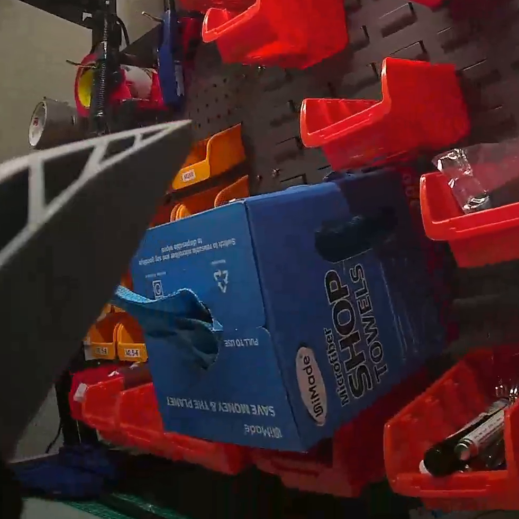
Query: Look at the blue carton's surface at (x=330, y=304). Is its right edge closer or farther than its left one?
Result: farther
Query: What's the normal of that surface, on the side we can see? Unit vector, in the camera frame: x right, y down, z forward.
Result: (0.64, -0.08, -0.76)
